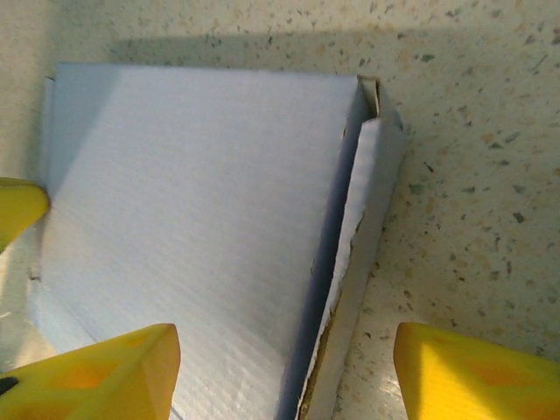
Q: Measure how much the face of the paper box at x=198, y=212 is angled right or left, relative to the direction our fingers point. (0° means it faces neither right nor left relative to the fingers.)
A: 38 degrees left.
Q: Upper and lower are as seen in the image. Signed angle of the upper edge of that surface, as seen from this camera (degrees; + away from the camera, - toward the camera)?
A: 1
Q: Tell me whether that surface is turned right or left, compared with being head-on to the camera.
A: Left.
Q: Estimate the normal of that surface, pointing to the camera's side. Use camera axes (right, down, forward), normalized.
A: x=-0.59, y=-0.01, z=-0.81
